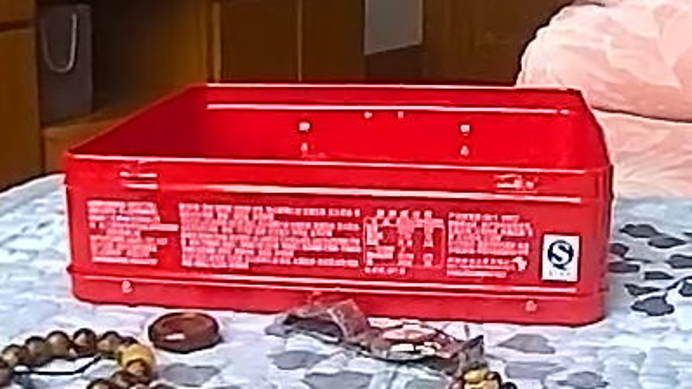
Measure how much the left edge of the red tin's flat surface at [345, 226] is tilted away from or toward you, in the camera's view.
away by 9°

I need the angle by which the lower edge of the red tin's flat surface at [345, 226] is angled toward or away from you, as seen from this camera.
away by 15°

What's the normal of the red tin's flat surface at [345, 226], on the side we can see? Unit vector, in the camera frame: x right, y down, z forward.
(-0.15, 0.24, -0.96)

